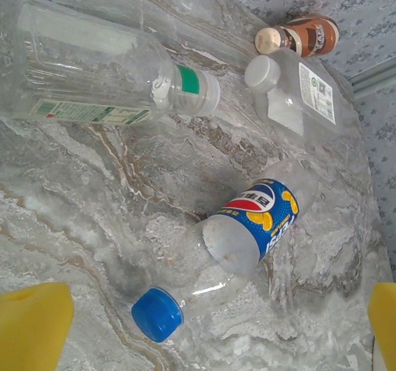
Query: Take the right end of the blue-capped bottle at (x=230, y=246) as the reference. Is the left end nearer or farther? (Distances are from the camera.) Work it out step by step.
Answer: Ends: left (x=141, y=330); right (x=312, y=166)
Axis, right to left (right, down, forward): (-0.66, 0.45, -0.60)
Result: Nearer.
